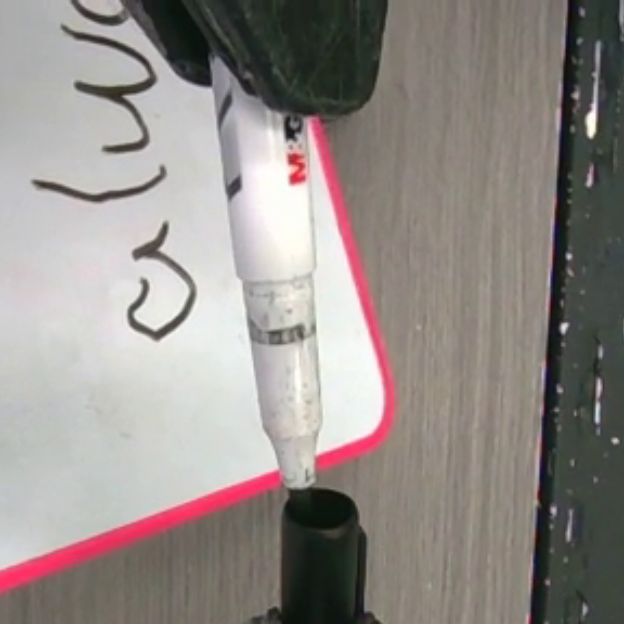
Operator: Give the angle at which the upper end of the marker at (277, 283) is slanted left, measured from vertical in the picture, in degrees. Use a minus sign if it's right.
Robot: 6
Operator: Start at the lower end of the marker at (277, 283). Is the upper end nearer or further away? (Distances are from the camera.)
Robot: nearer
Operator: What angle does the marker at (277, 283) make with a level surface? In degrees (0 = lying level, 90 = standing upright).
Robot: 27°
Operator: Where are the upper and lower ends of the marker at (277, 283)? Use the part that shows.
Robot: (253, 54) and (299, 489)
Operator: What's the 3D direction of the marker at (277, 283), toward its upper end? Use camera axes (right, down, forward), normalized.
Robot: (-0.08, -0.94, -0.33)
